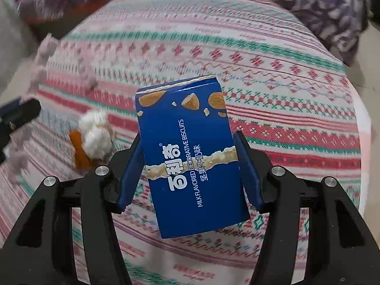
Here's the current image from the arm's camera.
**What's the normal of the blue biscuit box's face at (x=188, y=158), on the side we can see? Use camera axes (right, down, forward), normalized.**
(0.00, -0.08, -1.00)

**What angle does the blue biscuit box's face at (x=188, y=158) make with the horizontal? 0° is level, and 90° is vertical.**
16°

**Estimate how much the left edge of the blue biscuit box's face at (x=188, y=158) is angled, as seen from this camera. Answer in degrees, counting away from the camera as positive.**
0

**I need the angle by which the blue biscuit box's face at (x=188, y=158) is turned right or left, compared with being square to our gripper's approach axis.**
Right by 1°

